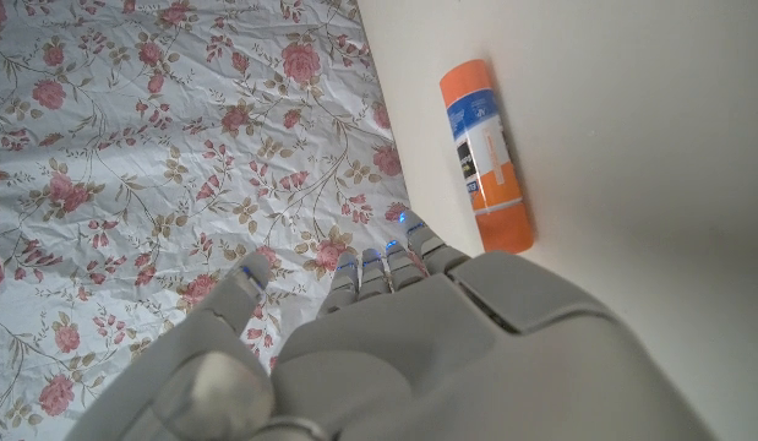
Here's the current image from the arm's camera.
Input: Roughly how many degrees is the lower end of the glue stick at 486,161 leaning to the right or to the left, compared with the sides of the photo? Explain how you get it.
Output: Ends: lower 509,254; upper 461,65
Result: 14 degrees right
